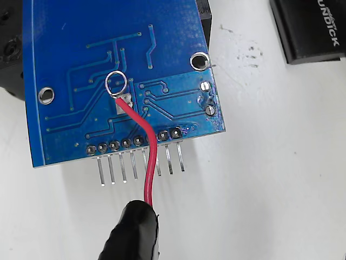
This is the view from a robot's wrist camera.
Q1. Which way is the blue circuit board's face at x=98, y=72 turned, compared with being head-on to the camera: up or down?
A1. up

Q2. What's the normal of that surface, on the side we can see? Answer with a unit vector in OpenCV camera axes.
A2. x=-0.04, y=-0.10, z=-0.99

